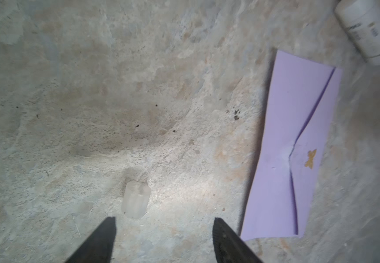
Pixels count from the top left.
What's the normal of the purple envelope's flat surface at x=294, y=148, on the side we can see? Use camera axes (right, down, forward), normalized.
x=0.37, y=0.11, z=-0.92
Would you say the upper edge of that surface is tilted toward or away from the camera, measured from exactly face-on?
Toward.
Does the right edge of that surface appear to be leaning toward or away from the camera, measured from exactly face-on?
Away.
